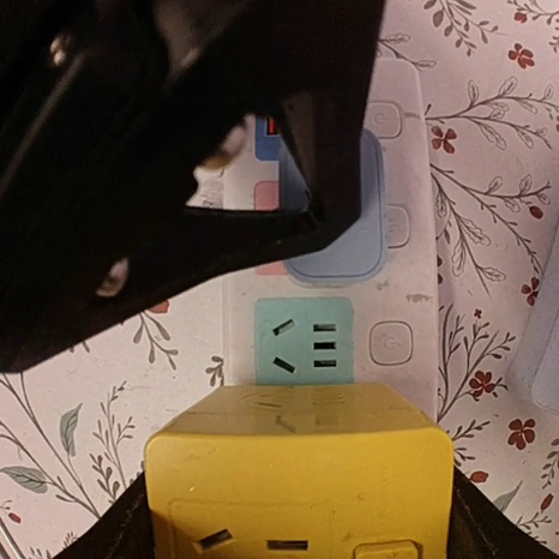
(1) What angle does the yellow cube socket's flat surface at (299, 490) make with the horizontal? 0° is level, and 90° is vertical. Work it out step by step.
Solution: Normal (right, down, forward): (-0.07, -0.08, -0.99)
Up: (-0.04, -0.06, -1.00)
Result: 2 degrees
